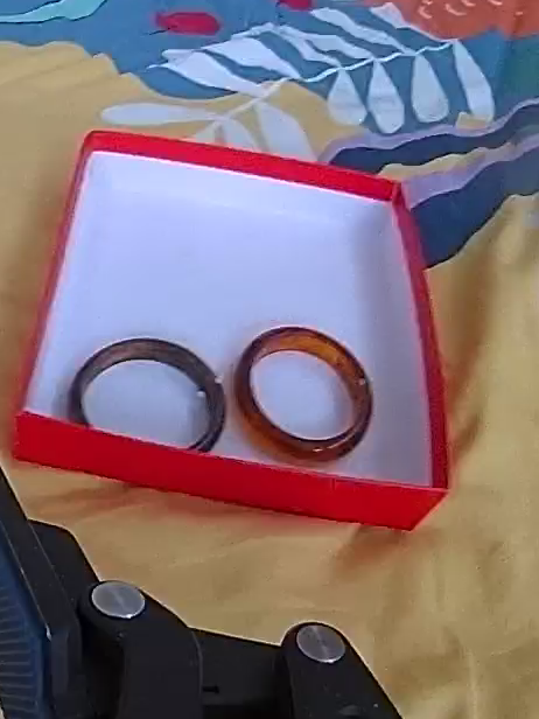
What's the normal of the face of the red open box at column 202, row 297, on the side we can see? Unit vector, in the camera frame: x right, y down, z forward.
[0.26, -0.62, -0.74]
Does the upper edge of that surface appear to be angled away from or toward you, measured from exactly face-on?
Away.
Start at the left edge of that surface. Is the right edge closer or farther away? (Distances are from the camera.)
Farther away.
